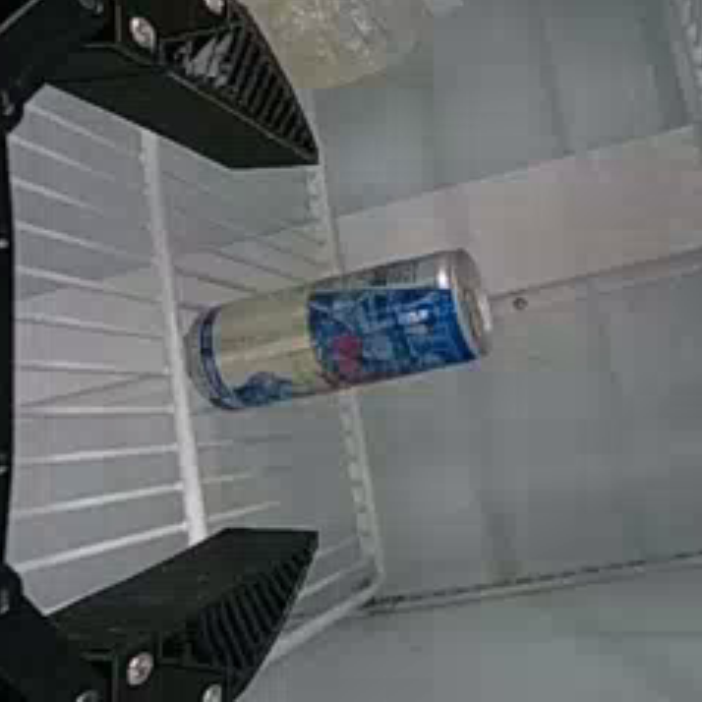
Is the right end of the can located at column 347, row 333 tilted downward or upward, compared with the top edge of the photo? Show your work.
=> Ends: right column 488, row 299; left column 188, row 371
Result: upward
